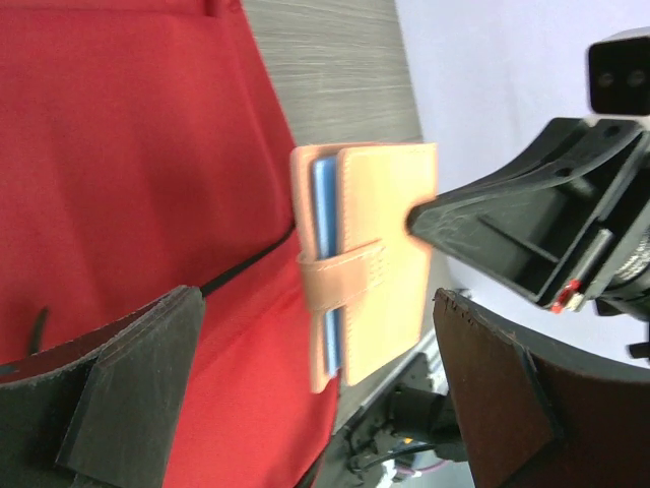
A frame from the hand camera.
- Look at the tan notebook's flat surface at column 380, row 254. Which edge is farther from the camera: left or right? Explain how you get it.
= Normal (right, down, forward): (0.68, 0.17, -0.71)
Result: right
